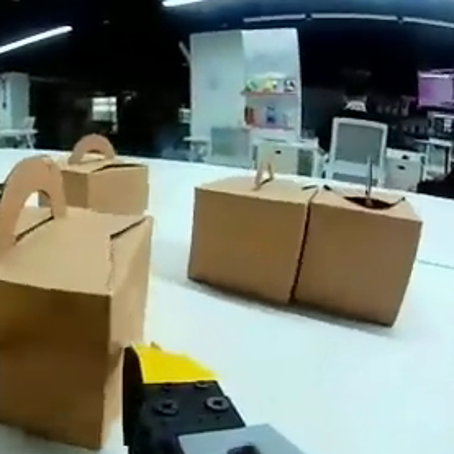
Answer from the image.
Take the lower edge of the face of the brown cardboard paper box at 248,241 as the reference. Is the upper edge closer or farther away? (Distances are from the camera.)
closer

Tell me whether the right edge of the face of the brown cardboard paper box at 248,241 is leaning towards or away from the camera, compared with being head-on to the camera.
towards the camera

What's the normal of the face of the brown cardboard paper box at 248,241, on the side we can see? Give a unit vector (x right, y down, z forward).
[-0.35, 0.23, -0.91]

